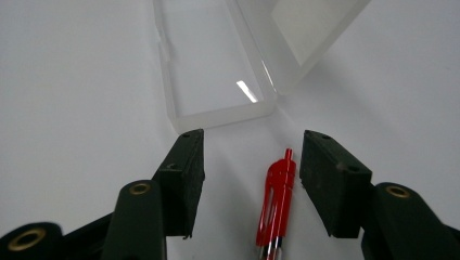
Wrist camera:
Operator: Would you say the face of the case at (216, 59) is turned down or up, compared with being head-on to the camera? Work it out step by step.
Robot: Normal (right, down, forward): [0.00, -0.51, -0.86]
Result: up
